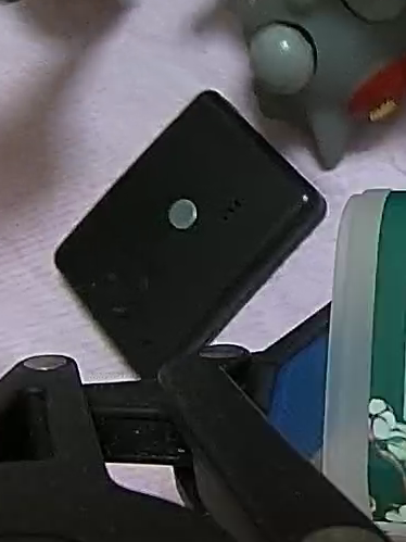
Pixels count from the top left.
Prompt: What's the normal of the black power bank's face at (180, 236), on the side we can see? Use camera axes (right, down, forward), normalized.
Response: (-0.42, -0.24, -0.88)

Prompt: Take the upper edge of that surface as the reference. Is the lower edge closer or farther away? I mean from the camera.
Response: Closer.

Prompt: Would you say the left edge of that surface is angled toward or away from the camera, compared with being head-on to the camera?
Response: Away.

